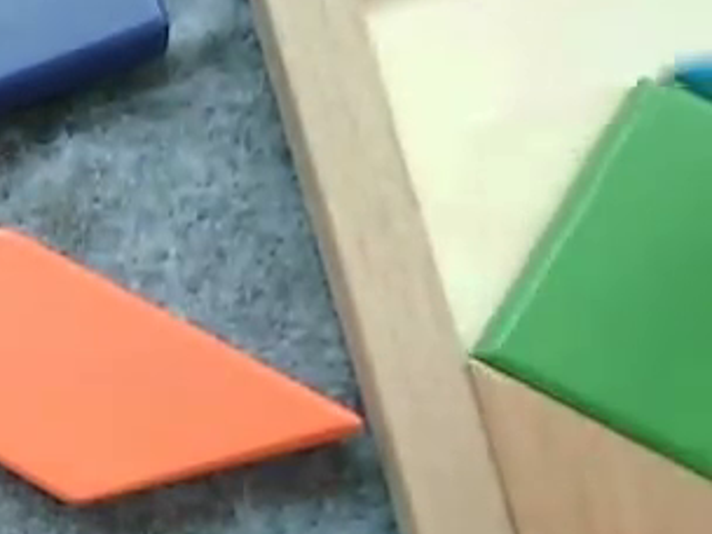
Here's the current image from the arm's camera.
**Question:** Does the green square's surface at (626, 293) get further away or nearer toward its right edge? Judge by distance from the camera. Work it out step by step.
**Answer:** Normal (right, down, forward): (0.16, -0.26, -0.95)
Result: further away

